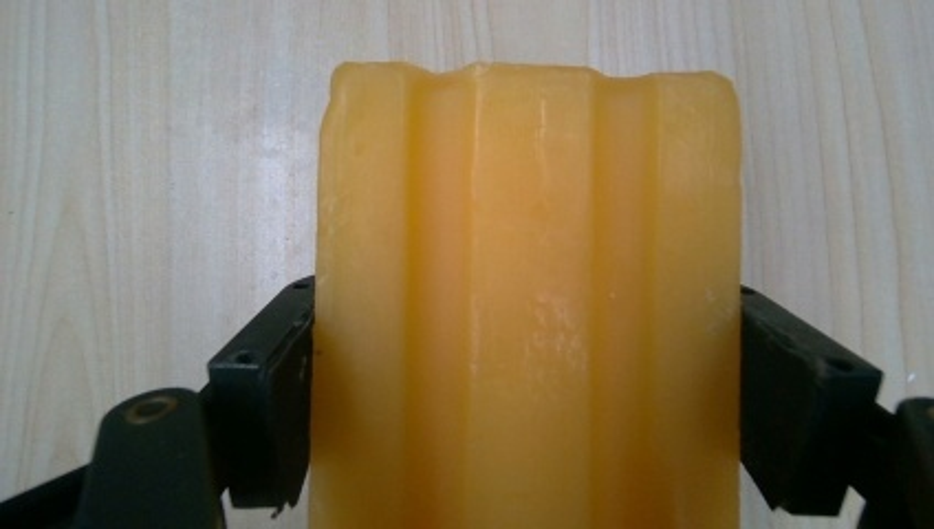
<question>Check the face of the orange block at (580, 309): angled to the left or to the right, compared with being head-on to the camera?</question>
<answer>right</answer>
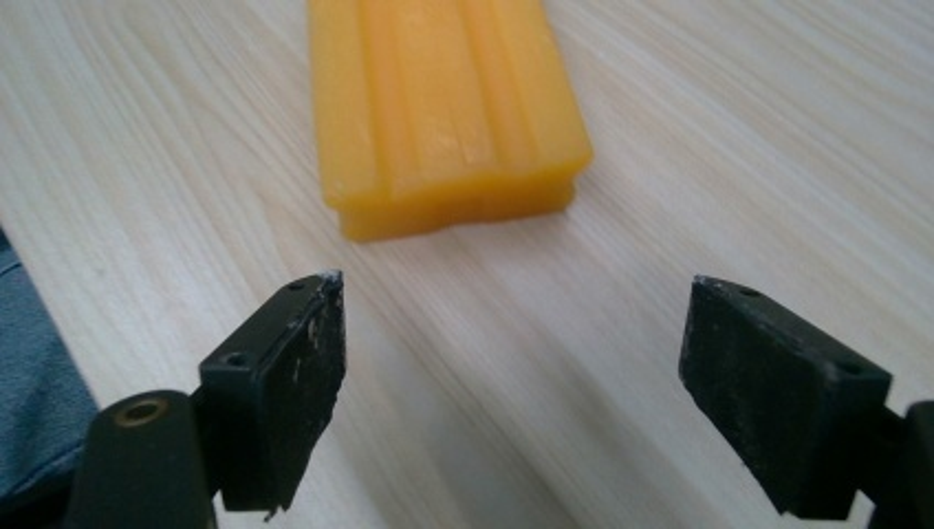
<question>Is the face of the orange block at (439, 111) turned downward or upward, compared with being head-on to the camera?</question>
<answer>up</answer>
